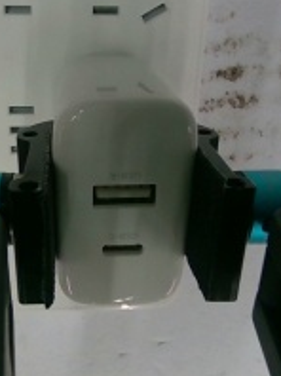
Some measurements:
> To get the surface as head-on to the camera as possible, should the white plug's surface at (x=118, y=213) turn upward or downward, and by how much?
turn it up by 26 deg
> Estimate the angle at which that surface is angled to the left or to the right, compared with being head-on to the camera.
right by 9 deg
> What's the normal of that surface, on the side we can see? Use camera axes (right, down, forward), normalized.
x=0.19, y=0.37, z=-0.91
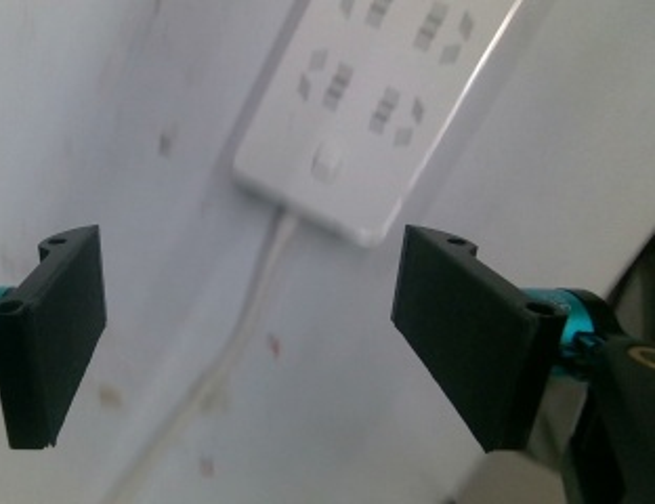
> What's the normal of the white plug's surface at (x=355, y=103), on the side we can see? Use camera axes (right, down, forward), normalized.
x=0.14, y=0.18, z=-0.97
